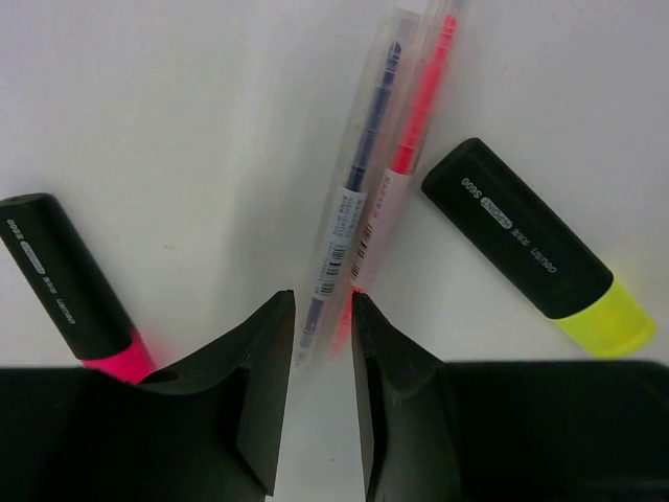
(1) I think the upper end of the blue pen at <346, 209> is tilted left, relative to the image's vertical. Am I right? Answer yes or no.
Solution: no
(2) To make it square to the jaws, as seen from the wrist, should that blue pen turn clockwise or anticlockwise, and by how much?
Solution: turn it 16° anticlockwise
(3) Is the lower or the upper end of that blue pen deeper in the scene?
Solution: the lower end
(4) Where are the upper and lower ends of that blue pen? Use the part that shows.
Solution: <398, 42> and <298, 364>
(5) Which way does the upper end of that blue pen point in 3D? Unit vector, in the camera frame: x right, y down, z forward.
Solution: x=0.25, y=-0.81, z=-0.52
